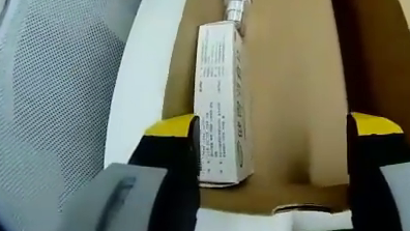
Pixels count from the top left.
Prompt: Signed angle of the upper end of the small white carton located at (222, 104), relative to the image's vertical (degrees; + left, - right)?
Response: 3

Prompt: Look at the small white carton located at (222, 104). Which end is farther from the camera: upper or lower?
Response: Upper.

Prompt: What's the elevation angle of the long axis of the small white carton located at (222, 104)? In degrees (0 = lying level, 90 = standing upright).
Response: 2 degrees.

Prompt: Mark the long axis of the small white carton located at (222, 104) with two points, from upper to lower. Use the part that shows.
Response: (220, 21) and (228, 185)

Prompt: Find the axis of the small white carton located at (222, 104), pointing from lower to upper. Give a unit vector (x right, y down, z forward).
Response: (-0.01, -0.99, 0.14)

